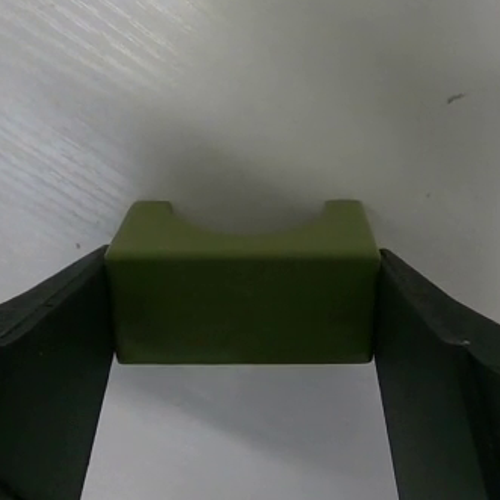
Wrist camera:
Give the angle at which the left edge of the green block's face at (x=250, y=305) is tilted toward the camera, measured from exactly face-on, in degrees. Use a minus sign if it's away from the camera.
-2
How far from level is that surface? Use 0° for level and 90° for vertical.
1 degree
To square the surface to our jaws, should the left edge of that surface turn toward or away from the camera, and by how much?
0 degrees
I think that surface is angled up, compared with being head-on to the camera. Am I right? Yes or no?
no
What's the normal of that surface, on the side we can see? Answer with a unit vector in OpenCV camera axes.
x=-0.04, y=0.47, z=-0.88
